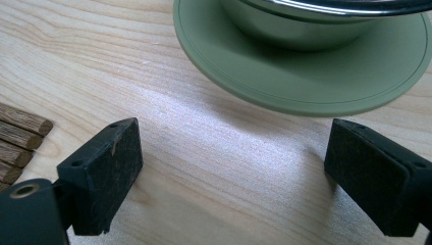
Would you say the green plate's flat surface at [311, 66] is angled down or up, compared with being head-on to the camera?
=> Up
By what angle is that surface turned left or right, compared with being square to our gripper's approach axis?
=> 0 degrees
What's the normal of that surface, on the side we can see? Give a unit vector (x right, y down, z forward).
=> (0.01, -0.44, -0.90)
